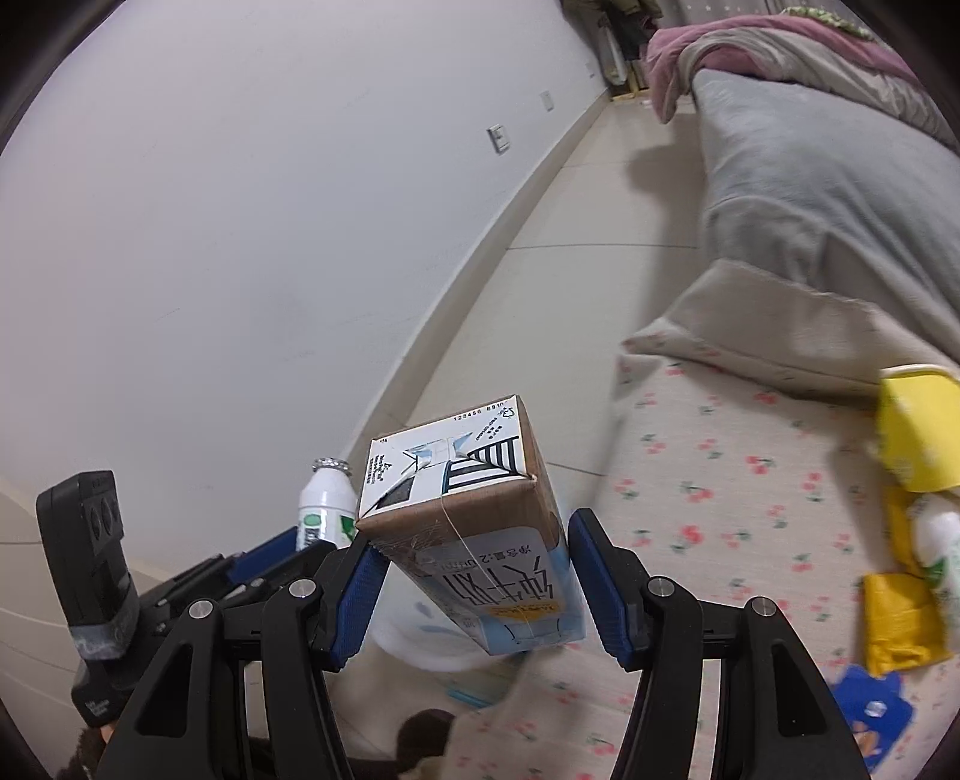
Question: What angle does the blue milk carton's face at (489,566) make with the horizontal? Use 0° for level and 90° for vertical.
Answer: 71 degrees

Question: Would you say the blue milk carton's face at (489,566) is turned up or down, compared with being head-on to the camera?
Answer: down

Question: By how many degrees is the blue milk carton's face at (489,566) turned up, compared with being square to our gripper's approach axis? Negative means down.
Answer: -21

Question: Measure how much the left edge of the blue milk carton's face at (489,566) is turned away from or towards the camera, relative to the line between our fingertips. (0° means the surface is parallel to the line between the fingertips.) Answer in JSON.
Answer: {"direction": "towards", "degrees": 1}

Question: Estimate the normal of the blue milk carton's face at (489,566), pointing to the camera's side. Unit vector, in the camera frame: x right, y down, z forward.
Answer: [0.02, 0.52, -0.86]

